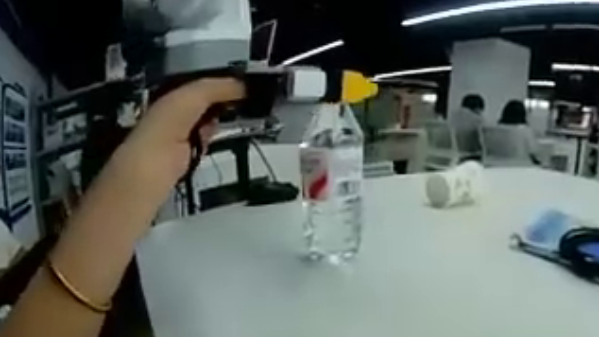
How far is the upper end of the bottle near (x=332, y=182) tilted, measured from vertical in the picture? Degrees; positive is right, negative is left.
0
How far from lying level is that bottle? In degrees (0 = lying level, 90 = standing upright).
89°.
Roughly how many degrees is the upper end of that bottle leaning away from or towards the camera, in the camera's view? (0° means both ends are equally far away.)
8° towards.
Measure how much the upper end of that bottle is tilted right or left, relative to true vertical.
1° right.
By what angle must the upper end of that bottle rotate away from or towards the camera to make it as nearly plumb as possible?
Turn it 1° towards the camera.
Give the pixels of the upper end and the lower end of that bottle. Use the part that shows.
(x=333, y=103) and (x=334, y=262)
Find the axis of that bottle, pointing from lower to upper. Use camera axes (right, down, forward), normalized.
(-0.05, -0.99, -0.09)
